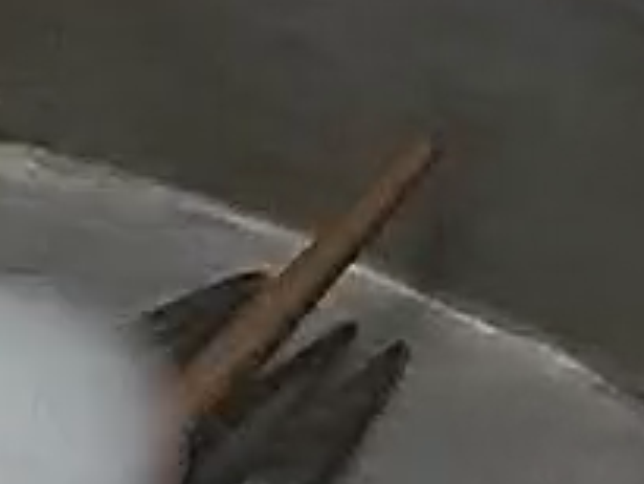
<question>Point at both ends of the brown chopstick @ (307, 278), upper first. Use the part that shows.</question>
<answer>(434, 141) and (177, 413)</answer>
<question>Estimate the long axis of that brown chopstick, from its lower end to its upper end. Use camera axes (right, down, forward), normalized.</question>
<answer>(0.63, -0.65, 0.42)</answer>
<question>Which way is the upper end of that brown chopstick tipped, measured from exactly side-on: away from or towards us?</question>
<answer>Away</answer>
